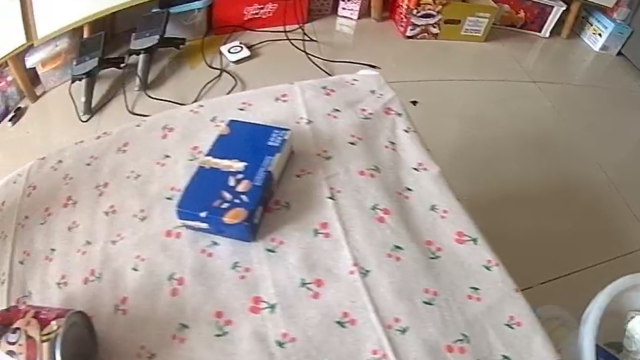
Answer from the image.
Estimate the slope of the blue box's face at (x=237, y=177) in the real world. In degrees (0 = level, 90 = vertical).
2 degrees
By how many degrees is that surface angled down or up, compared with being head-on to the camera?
42 degrees up
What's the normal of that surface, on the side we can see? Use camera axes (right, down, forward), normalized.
[0.00, -0.66, -0.75]
